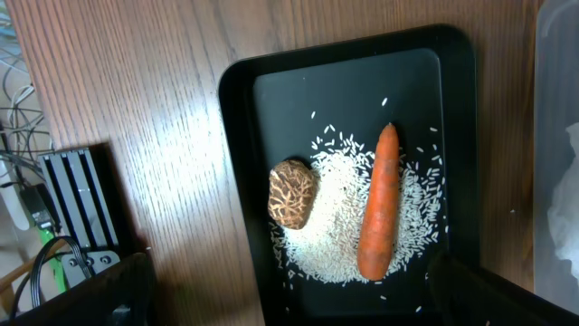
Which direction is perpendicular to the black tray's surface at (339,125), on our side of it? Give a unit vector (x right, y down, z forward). (-0.14, 0.24, -0.96)
